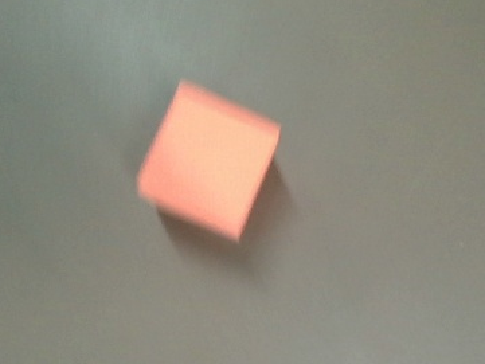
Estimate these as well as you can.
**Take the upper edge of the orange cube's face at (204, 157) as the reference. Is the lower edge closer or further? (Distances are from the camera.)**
Closer

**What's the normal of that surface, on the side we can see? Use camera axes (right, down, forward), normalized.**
x=0.01, y=-0.15, z=-0.99

